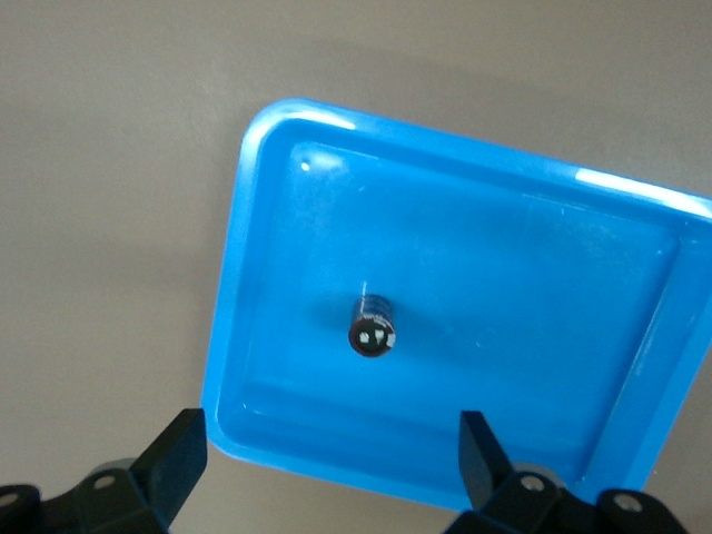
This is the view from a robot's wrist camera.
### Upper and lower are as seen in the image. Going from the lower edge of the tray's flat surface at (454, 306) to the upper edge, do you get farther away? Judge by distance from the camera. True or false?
False

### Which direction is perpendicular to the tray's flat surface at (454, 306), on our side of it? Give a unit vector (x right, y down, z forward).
[-0.05, 0.23, -0.97]

